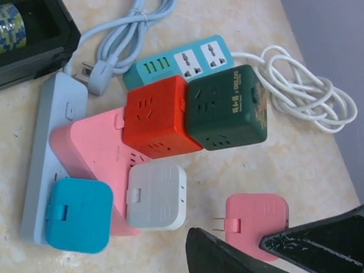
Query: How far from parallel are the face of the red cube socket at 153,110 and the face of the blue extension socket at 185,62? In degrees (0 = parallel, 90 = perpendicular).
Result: 64 deg
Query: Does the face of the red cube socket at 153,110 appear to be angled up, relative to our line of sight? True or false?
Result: true
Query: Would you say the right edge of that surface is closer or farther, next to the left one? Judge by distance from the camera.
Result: closer
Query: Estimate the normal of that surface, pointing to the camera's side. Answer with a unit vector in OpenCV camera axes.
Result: x=-0.45, y=-0.34, z=-0.82
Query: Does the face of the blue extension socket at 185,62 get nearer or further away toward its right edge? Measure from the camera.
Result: further away
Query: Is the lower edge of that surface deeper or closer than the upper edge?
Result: closer
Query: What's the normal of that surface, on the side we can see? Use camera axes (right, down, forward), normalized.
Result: x=0.61, y=-0.33, z=-0.72
